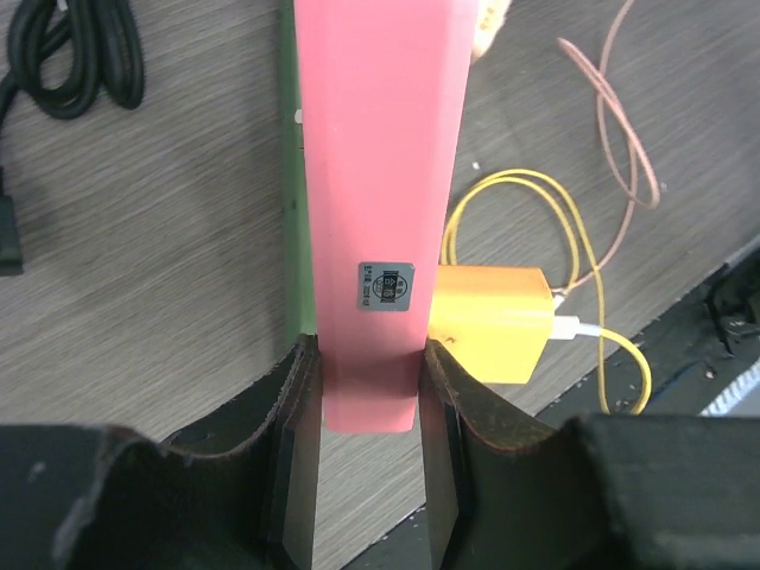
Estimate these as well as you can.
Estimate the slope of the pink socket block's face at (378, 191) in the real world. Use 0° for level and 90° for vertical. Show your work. Normal (right, down, forward): (0.06, 0.66, -0.75)
Up: (0.35, 0.05, -0.94)
Result: 41 degrees
